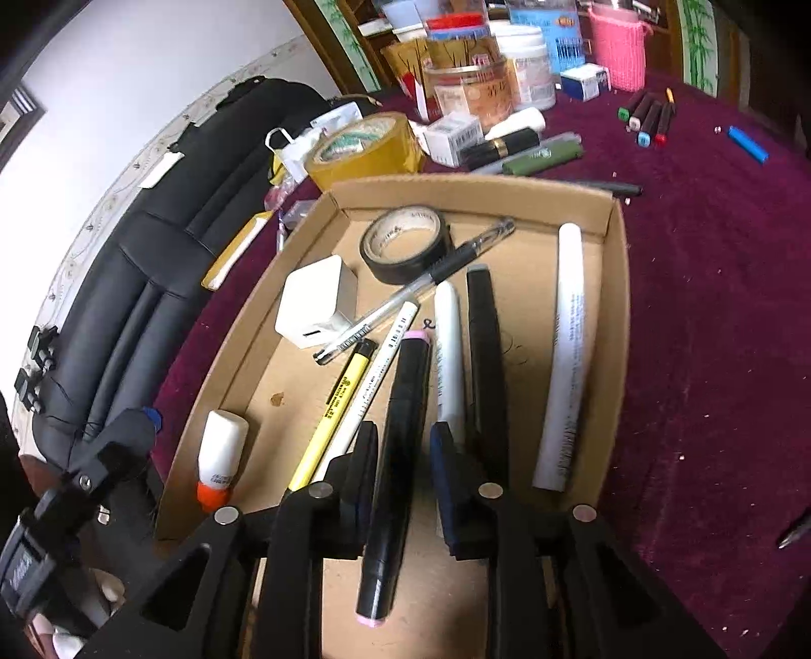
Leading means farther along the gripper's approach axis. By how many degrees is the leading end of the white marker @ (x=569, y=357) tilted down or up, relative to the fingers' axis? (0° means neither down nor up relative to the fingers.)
55° up
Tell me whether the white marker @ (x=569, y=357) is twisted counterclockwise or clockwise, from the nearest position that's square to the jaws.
clockwise
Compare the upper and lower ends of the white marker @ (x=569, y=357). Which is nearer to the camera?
lower
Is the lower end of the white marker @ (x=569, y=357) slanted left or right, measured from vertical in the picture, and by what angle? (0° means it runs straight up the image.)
5° left
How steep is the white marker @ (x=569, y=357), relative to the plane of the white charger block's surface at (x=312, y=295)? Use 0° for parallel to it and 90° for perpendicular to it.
2°
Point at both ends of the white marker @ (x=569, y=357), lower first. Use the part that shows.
(x=548, y=489) and (x=569, y=223)
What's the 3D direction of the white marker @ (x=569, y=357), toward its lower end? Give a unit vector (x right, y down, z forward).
(-0.28, 0.88, -0.40)
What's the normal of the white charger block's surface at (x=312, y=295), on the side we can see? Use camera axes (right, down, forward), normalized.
(-0.34, -0.44, -0.83)
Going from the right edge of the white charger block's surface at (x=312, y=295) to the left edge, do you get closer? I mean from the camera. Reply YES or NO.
NO
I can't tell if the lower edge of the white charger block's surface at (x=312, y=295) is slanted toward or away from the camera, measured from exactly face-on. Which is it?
toward
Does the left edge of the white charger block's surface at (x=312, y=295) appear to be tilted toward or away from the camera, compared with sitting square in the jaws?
away
